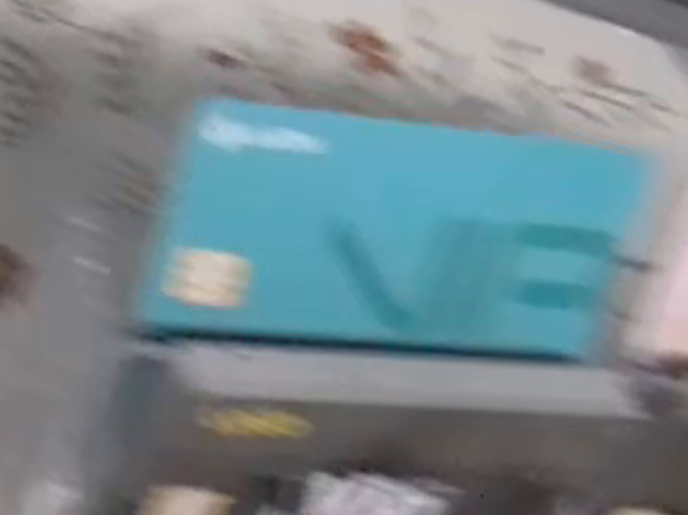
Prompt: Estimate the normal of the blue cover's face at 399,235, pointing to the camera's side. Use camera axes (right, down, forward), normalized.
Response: [0.52, 0.35, -0.78]

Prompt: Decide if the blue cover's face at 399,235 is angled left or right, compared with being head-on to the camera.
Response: right

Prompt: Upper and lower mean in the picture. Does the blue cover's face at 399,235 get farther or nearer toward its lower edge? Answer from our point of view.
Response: farther

